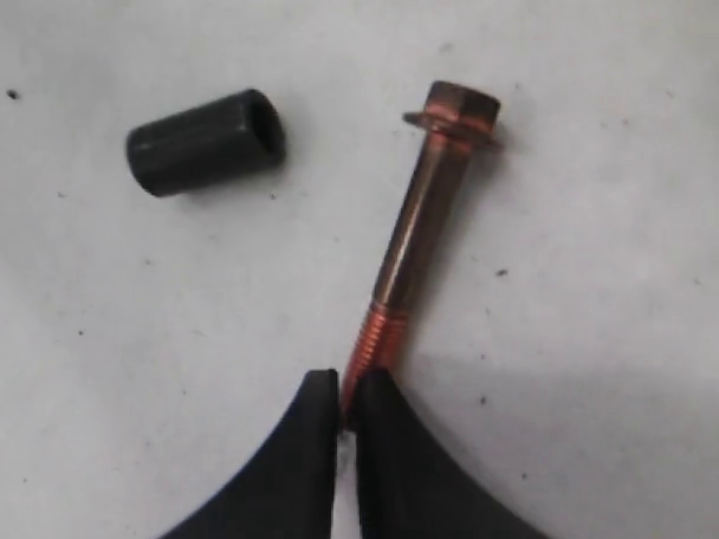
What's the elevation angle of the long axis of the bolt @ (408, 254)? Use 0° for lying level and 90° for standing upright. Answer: 3°
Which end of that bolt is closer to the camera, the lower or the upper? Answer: Upper
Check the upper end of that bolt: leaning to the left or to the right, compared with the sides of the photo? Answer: Right
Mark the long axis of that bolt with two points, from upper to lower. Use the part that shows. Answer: (469, 89) and (350, 415)
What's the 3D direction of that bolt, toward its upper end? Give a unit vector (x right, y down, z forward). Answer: [0.32, -0.92, -0.23]
